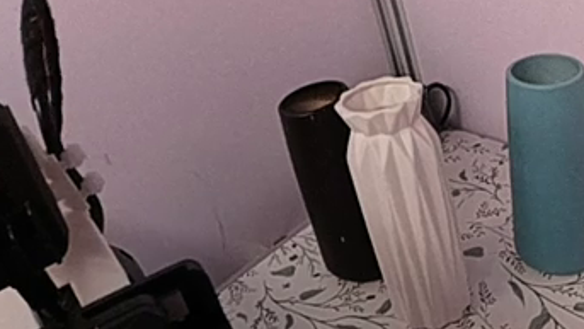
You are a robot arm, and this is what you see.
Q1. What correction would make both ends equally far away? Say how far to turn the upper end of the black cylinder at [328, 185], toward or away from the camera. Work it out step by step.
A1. Ends: upper [300, 87]; lower [355, 284]
Axis, lower to upper (right, down, forward): x=-0.27, y=-0.86, z=-0.42
Result: Turn it away from the camera by 29 deg.

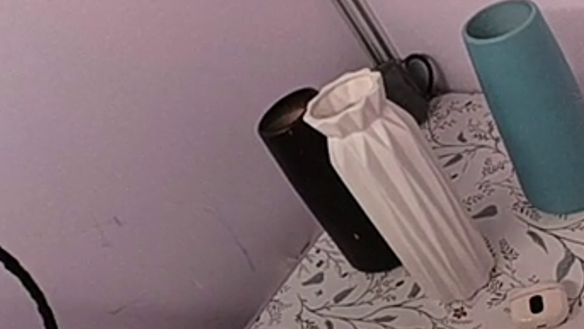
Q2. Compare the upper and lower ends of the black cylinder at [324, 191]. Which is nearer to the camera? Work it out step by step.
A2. Ends: upper [266, 108]; lower [382, 275]
Axis, lower to upper (right, down, forward): x=-0.53, y=-0.74, z=-0.42
Result: Upper.

